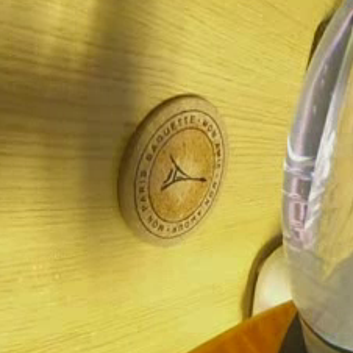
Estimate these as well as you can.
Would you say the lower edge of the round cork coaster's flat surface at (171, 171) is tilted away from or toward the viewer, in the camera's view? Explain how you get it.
Normal (right, down, forward): (0.76, 0.21, -0.62)
Result: Away
